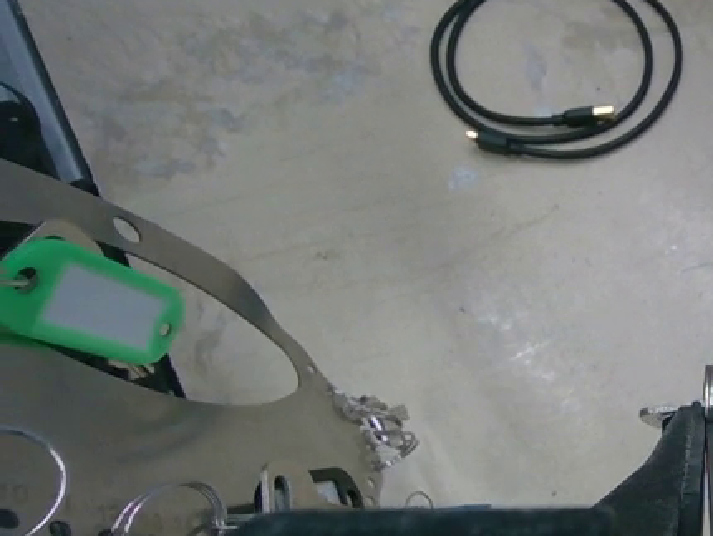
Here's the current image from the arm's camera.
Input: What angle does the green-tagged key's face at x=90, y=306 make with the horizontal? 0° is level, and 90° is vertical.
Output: 77 degrees
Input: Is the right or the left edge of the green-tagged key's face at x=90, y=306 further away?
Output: right
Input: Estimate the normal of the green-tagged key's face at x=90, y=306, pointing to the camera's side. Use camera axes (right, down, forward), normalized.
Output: x=0.80, y=0.05, z=-0.60
